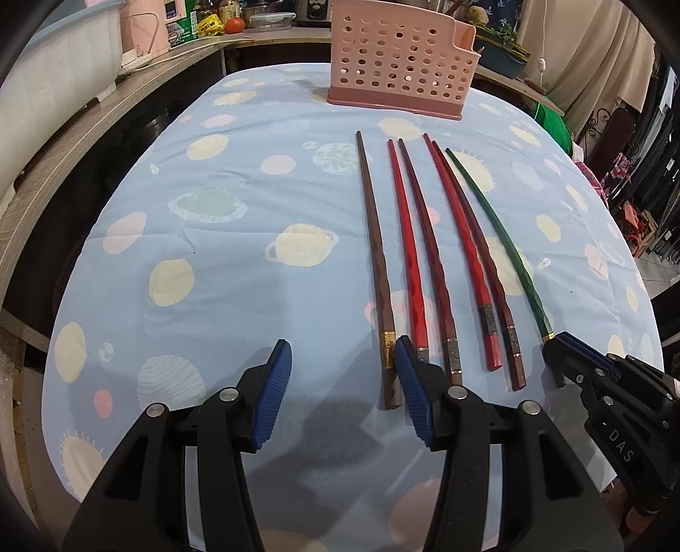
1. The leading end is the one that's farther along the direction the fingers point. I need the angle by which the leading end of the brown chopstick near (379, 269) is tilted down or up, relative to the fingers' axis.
up by 45°
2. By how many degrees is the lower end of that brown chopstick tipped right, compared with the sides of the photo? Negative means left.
7
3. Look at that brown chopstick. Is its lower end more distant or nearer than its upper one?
nearer
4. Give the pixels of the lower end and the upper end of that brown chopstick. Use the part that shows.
(392, 408) and (358, 131)
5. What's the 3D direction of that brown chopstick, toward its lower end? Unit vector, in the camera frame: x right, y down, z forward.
[0.03, 0.87, -0.50]
